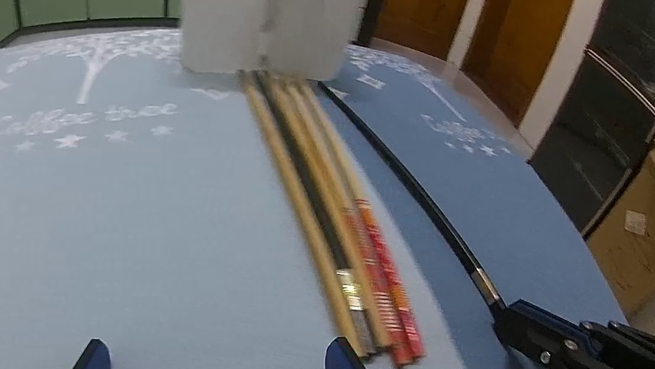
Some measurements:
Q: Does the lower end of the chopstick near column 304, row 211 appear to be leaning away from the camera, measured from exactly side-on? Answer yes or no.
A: No.
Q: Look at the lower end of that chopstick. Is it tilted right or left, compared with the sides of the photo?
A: Right.
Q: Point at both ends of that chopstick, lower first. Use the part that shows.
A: column 355, row 356 and column 241, row 71
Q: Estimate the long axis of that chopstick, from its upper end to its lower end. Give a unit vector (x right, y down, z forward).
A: x=0.34, y=0.68, z=-0.65
